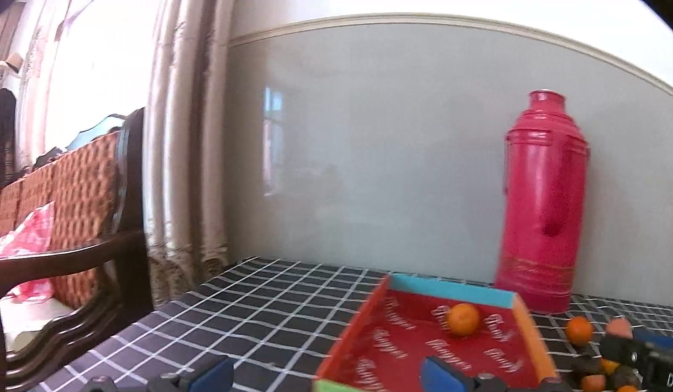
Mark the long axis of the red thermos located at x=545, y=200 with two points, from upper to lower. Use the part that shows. x=546, y=89 and x=527, y=310
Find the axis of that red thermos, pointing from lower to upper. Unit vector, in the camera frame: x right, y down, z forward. [0.02, -1.00, -0.06]
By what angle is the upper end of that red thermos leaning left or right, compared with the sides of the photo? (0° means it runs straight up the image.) 5 degrees right.
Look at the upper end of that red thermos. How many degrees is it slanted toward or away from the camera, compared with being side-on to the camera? 1 degree toward.
